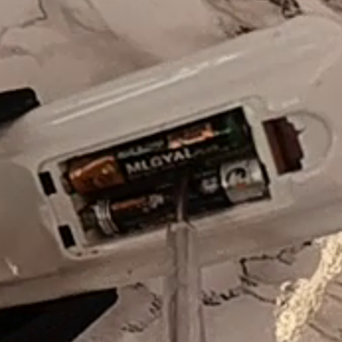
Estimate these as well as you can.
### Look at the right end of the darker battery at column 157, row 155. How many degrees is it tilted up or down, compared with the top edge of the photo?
up by 17 degrees

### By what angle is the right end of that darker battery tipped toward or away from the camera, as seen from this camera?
toward the camera by 21 degrees

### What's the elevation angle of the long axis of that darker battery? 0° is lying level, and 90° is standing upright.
17 degrees

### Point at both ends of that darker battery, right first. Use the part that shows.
column 248, row 127 and column 65, row 182

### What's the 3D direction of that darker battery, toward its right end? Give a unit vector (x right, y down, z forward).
[0.90, -0.26, -0.34]

